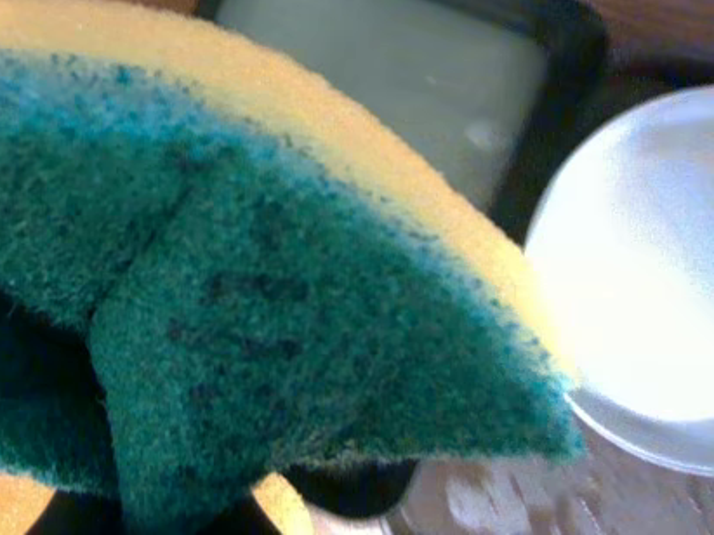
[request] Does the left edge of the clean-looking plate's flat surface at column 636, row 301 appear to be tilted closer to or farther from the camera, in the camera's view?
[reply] closer
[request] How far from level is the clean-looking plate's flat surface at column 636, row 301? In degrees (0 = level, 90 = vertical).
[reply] 1°
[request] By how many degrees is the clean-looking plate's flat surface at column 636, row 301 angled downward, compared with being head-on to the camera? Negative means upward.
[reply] 10
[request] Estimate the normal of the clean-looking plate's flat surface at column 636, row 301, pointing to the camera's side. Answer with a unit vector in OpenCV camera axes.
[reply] [0.23, 0.10, -0.97]
